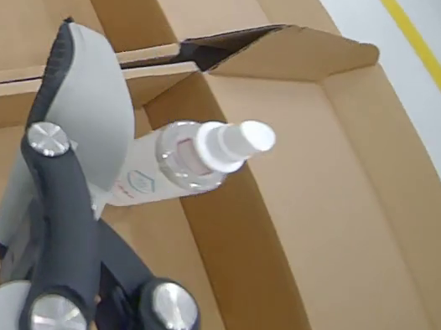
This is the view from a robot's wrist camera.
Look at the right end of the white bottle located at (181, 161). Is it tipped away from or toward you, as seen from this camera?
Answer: Toward me
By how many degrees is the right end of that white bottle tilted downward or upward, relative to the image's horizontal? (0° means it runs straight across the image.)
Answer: Upward by 23 degrees
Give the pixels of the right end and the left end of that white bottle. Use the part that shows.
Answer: (268, 124) and (103, 194)
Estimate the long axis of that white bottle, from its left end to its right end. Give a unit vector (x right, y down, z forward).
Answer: (0.69, -0.33, -0.64)
